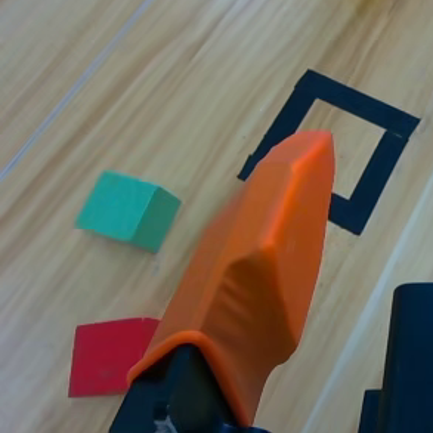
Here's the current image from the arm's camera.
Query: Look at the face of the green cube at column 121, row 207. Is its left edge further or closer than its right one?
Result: Further
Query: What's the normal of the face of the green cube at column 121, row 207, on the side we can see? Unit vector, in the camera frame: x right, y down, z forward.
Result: [-0.33, -0.24, -0.91]
